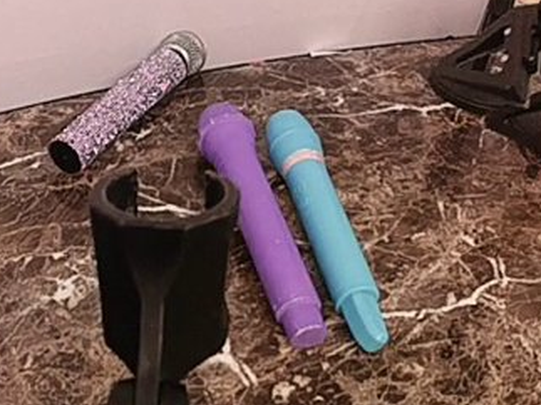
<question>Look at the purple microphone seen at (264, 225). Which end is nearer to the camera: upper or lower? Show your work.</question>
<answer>Ends: upper (218, 103); lower (310, 347)
Axis, lower to upper (right, down, forward): [-0.28, -0.71, 0.65]
Result: lower</answer>
